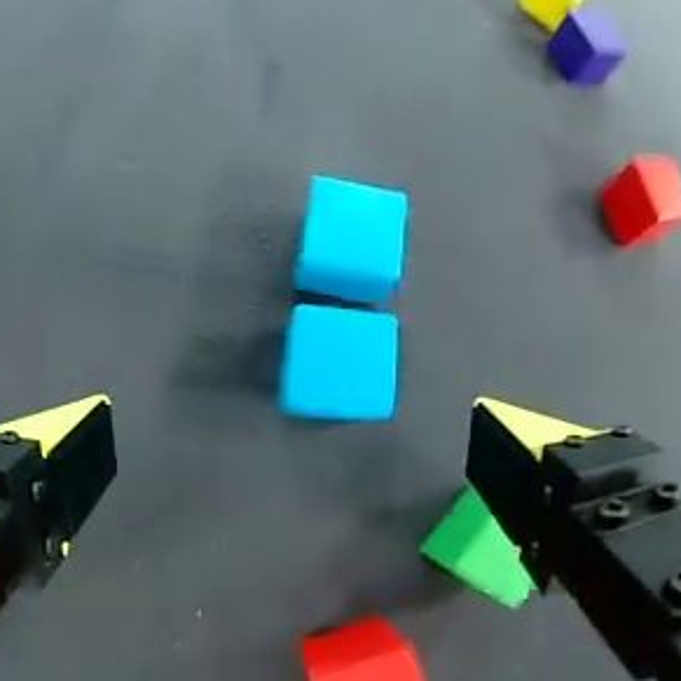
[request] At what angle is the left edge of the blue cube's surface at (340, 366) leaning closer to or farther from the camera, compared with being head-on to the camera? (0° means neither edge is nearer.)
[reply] 11 deg closer to the camera.
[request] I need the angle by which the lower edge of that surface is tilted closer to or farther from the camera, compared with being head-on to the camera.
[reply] 8 deg closer to the camera.
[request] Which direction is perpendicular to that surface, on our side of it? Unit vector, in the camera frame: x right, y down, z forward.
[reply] (0.20, -0.18, -0.96)
